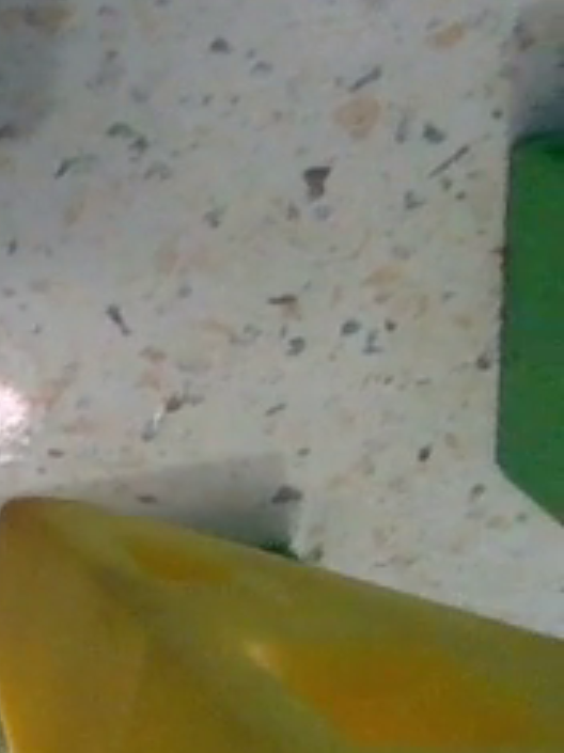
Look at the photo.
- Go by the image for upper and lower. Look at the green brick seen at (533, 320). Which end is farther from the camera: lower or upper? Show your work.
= Ends: upper (537, 135); lower (530, 511)
Axis, lower to upper (right, down, forward): (0.00, -0.82, -0.58)
Result: lower
